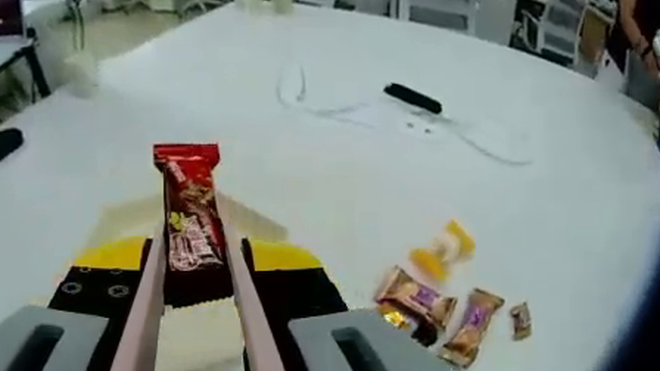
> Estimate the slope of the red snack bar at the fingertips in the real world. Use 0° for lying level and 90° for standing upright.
6 degrees.
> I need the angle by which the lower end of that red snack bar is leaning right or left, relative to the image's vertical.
8 degrees right.
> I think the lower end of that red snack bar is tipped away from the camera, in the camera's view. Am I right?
No.
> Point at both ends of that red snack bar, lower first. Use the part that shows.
(206, 304) and (184, 141)
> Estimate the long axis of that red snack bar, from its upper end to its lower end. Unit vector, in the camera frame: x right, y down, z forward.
(0.44, 0.63, -0.64)
